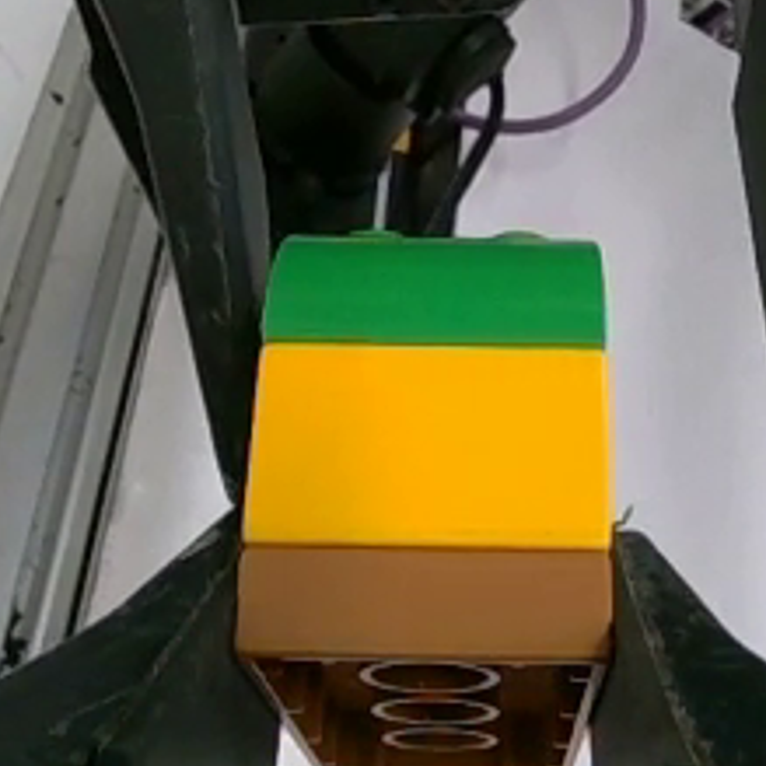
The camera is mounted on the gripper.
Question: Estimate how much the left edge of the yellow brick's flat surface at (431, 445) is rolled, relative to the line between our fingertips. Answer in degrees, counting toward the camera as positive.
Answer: 0

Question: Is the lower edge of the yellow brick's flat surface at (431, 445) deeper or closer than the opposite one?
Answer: Closer.

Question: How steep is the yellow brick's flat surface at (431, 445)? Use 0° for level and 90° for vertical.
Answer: 33 degrees.

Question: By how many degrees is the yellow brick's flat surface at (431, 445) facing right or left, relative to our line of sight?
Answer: 2 degrees left.

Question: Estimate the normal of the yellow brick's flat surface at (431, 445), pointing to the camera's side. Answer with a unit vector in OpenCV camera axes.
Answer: [-0.07, -0.45, -0.89]

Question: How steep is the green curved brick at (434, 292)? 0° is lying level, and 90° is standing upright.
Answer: 32 degrees.

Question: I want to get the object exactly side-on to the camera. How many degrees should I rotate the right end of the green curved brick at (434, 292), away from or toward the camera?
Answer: Turn it 3 degrees away from the camera.

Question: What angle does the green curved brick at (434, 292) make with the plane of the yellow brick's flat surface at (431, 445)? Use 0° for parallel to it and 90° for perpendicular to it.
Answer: 0 degrees.

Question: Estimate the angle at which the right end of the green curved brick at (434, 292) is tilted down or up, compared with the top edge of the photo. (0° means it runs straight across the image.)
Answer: 1 degree down.

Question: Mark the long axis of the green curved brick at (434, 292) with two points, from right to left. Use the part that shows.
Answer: (604, 296) and (264, 288)

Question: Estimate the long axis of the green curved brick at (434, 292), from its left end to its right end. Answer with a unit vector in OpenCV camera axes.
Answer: [1.00, 0.02, -0.09]

